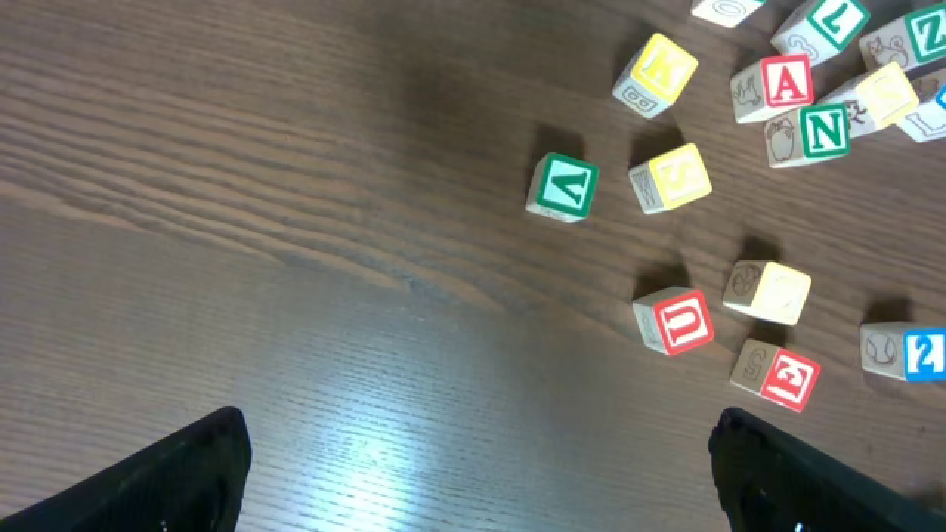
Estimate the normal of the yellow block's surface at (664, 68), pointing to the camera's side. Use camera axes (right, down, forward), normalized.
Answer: (0.05, 0.04, -1.00)
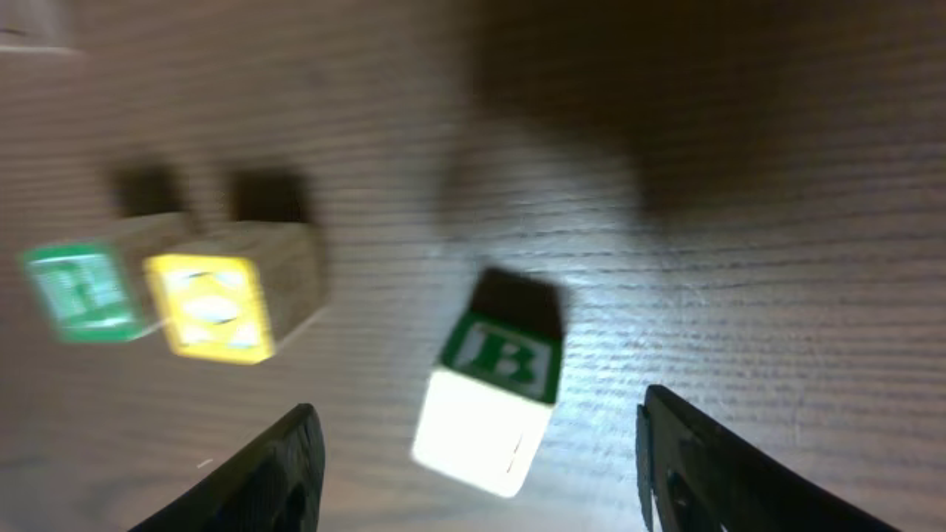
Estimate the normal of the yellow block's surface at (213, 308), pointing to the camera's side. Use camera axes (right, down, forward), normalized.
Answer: (-0.23, 0.35, -0.91)
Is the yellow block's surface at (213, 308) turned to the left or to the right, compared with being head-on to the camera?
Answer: left
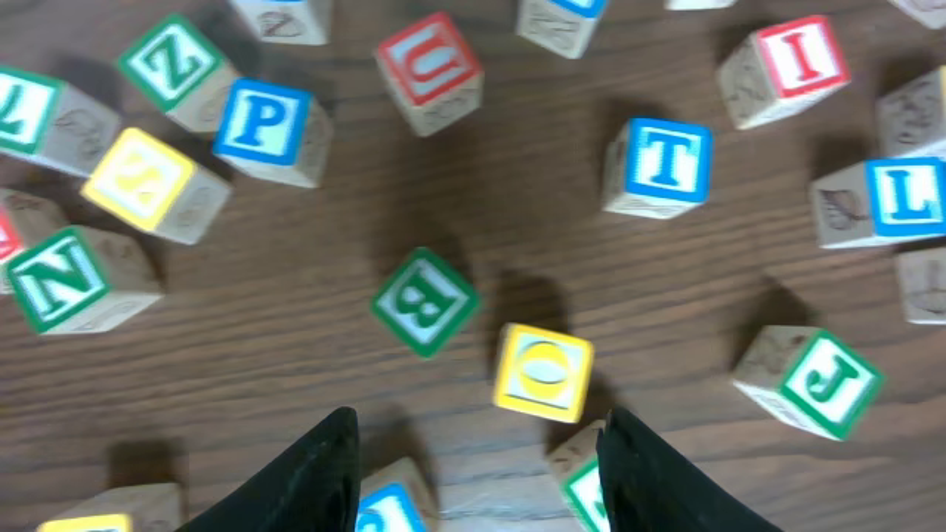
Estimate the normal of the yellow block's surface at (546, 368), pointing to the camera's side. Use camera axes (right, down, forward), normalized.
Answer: (0.01, -0.09, -1.00)
